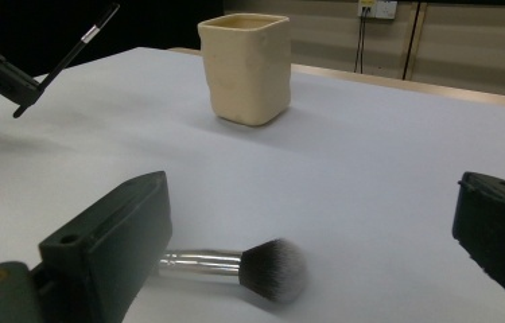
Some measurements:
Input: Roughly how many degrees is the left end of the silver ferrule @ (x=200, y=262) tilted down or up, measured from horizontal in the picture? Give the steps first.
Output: Ends: left (x=159, y=259); right (x=239, y=264)
Result: Up by 3 deg
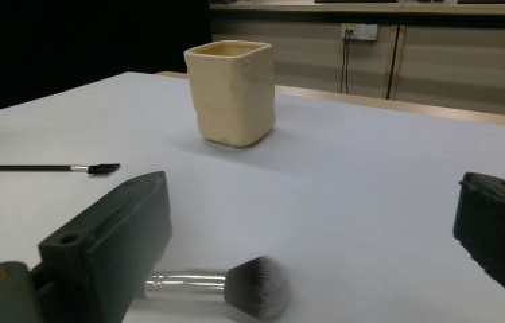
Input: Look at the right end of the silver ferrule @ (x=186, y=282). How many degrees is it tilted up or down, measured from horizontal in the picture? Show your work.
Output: Ends: right (x=225, y=282); left (x=145, y=283)
Result: Up by 1 deg
